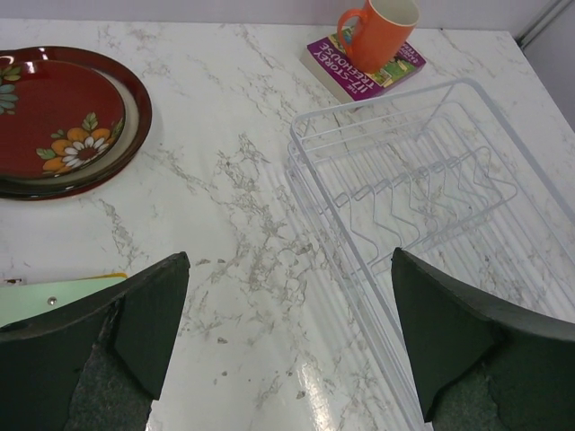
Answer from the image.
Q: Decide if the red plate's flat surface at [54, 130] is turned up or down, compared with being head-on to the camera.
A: Up
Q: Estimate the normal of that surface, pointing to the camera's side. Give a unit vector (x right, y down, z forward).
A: x=0.17, y=-0.47, z=-0.87
